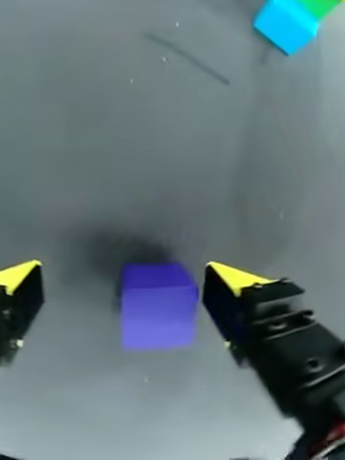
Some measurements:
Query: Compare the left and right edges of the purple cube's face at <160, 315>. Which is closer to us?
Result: The left edge.
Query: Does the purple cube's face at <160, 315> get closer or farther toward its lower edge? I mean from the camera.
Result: Farther.
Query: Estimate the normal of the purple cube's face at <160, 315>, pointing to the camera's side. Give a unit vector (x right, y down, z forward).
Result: [0.19, 0.19, -0.96]
